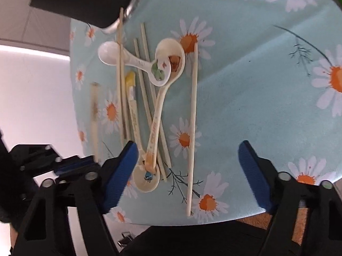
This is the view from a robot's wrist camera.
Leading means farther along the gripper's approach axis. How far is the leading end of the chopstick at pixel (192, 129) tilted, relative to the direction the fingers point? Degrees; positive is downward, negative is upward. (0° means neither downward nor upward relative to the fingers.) -74
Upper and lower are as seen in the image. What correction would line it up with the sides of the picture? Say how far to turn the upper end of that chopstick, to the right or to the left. Turn it to the left by 2°
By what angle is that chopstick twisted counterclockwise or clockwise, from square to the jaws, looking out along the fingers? Clockwise by 2°
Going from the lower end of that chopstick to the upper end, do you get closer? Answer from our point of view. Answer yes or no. Yes
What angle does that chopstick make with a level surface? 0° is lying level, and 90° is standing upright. 0°
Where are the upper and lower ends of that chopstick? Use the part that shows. (195, 42) and (188, 216)
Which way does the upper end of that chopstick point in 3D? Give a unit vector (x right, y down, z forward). (0.03, -0.99, -0.14)
